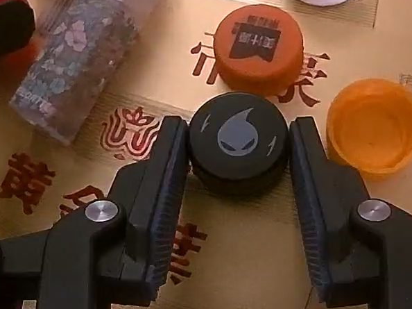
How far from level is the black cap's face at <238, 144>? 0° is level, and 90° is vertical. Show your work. Normal (right, down, forward): [-0.12, -0.35, -0.93]
Up: [-0.15, -0.32, -0.93]
Result: 2 deg.
